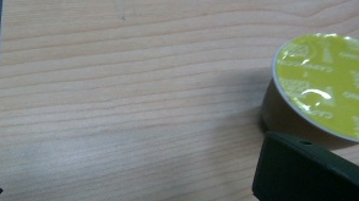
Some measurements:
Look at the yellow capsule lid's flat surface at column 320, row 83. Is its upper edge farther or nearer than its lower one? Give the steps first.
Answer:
Normal (right, down, forward): x=0.16, y=-0.56, z=-0.81
Result: farther
